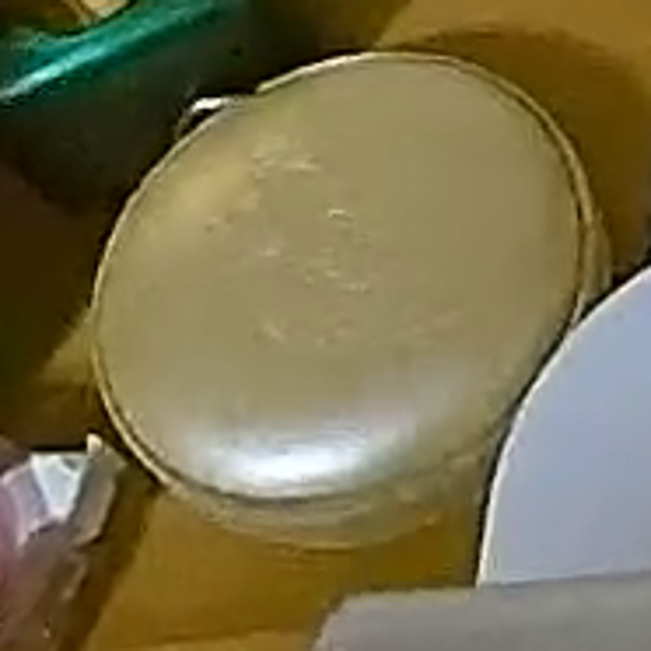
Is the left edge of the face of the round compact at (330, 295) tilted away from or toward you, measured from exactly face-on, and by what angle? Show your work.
Normal (right, down, forward): (-0.32, -0.41, -0.85)
Result: Away by 21 degrees.
